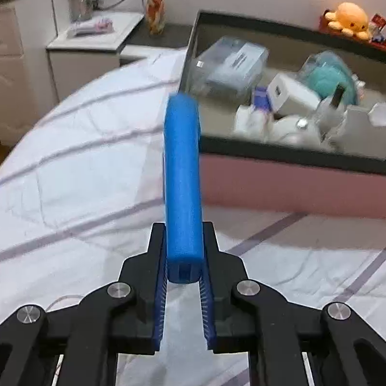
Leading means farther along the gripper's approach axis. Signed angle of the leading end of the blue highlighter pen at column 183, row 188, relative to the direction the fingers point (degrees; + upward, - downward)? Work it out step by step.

Ends: upper column 181, row 92; lower column 185, row 284
Axis, lower to upper (right, down, forward): x=-0.04, y=-0.84, z=0.53
Fingers: x=-0.06, y=-0.38, z=0.92
Result: 35

